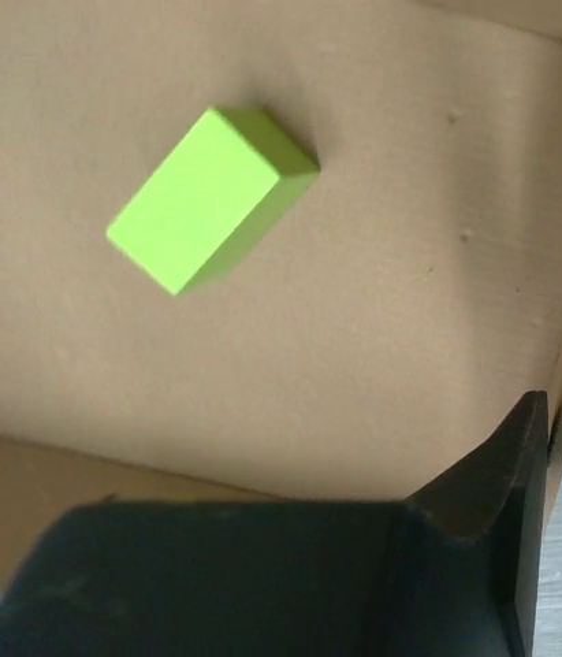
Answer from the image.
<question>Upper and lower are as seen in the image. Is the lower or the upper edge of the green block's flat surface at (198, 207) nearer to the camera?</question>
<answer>the upper edge</answer>
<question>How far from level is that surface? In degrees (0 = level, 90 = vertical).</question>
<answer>0°</answer>
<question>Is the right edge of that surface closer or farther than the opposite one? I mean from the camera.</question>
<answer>closer</answer>
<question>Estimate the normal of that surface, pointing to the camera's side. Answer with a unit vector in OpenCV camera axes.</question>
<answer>[-0.38, 0.35, -0.85]</answer>
